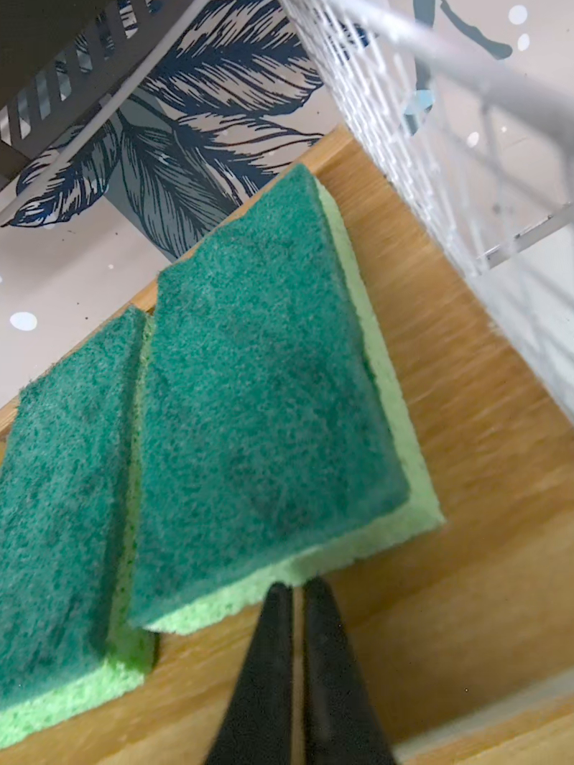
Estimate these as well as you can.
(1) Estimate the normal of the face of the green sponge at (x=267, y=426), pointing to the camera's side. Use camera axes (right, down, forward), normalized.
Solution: [-0.56, -0.46, -0.69]
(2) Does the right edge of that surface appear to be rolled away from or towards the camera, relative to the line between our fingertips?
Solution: Towards the camera
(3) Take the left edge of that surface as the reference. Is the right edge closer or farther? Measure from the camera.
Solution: Closer
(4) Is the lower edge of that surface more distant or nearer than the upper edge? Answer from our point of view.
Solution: Nearer
